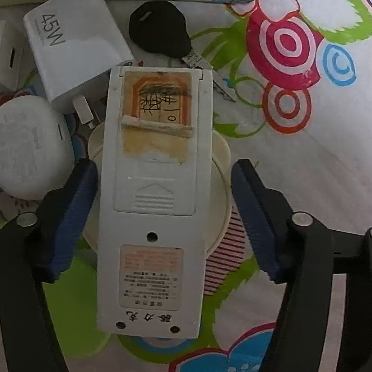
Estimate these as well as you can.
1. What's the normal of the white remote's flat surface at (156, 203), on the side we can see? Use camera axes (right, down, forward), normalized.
(0.04, 0.05, -1.00)
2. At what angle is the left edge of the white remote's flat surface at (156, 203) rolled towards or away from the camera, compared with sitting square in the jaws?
2 degrees away.
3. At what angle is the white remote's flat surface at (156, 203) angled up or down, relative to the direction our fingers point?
31 degrees up.
